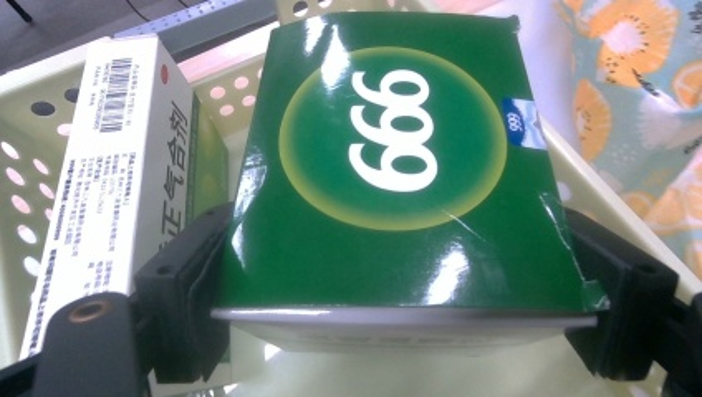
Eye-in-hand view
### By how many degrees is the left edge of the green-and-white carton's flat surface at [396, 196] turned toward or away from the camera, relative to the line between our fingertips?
1° away

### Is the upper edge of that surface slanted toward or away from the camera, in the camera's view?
away

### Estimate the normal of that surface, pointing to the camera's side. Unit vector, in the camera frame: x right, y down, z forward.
(-0.02, -0.44, -0.90)

